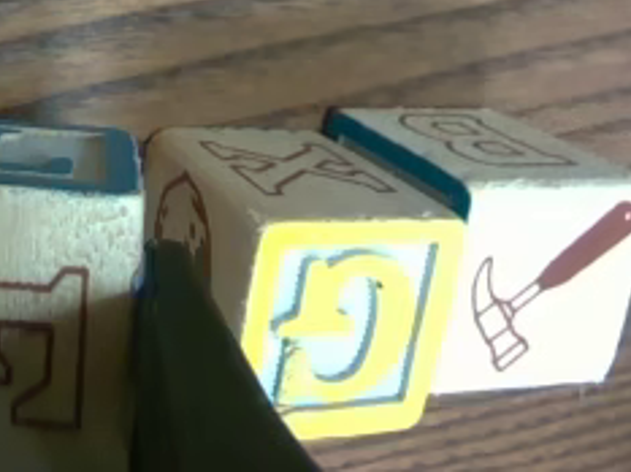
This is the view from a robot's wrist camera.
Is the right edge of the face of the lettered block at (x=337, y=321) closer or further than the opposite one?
Further

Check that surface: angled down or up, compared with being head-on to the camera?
Down

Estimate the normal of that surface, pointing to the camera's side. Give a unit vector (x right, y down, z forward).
(0.47, 0.40, -0.78)

